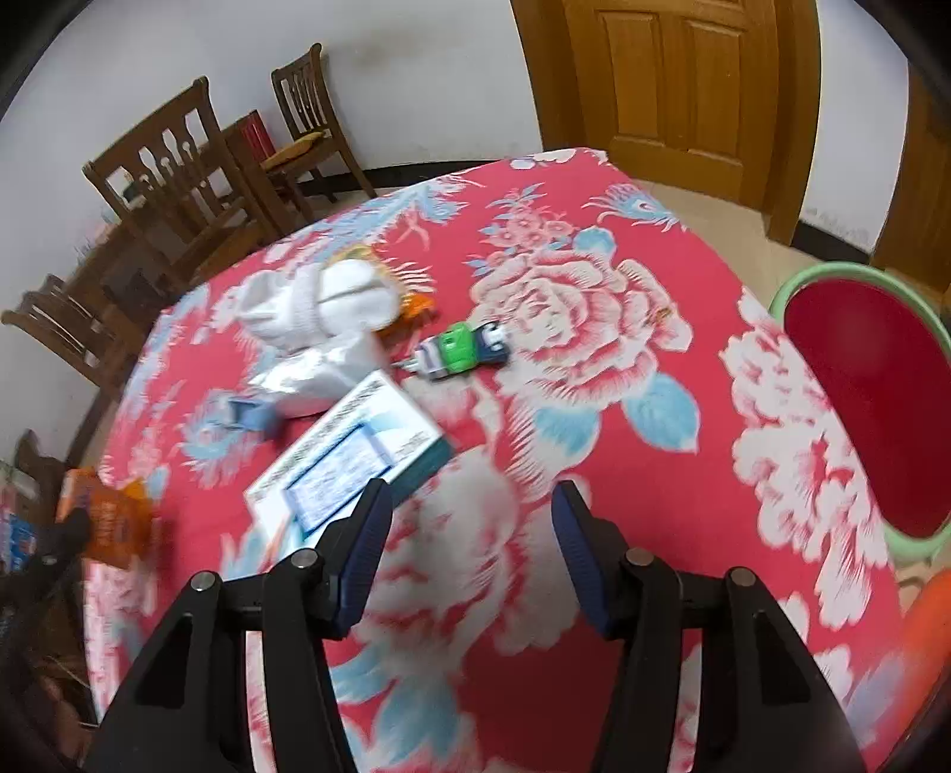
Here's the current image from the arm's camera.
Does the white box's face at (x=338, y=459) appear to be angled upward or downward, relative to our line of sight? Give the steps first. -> Normal (right, down, forward): [-0.22, -0.53, -0.82]
Result: up
